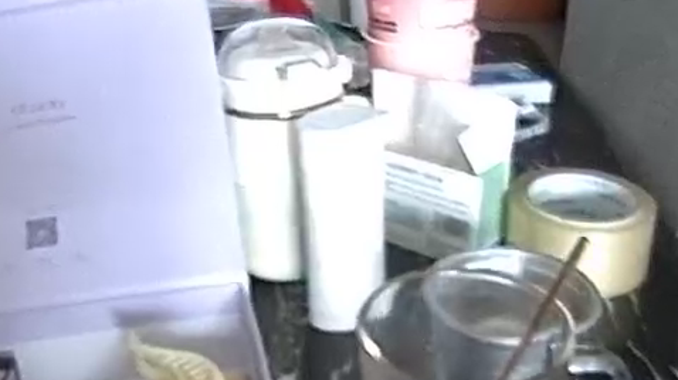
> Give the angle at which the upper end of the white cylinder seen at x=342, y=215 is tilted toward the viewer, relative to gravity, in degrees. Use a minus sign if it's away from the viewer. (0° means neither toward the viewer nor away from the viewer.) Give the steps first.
Ends: upper x=342, y=98; lower x=342, y=332
Axis, lower to upper (right, down, forward): [0.00, -0.91, -0.42]
Up: [-0.03, -0.91, -0.42]
Result: 0
